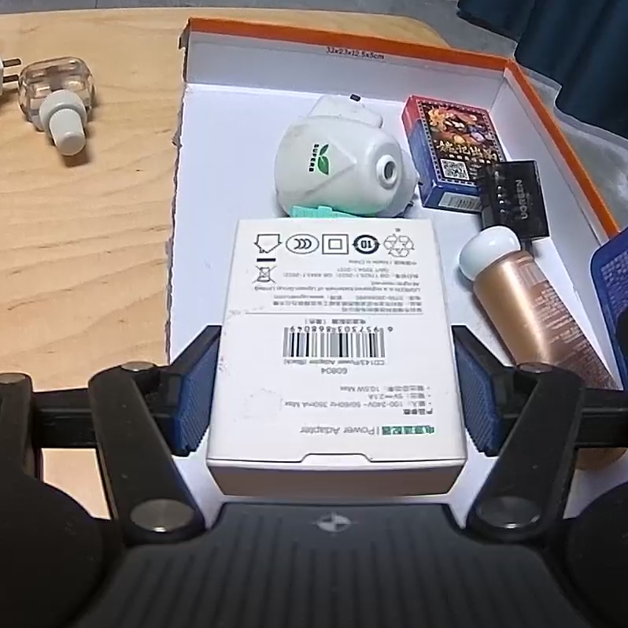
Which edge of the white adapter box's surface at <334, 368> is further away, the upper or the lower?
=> upper
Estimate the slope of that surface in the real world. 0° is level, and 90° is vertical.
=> 13°
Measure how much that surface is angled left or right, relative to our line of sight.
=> 0°
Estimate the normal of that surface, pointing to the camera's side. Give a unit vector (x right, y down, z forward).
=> (-0.03, -0.56, -0.83)
